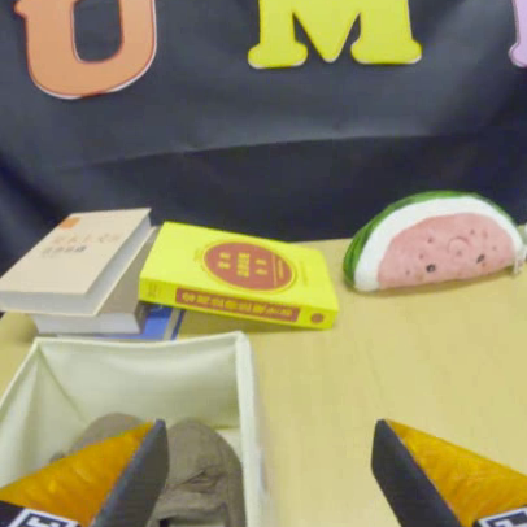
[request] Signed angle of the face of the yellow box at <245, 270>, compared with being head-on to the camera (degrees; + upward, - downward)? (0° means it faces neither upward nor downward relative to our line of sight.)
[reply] 56
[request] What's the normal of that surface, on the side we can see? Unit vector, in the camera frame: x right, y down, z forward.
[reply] x=0.23, y=-0.82, z=-0.52
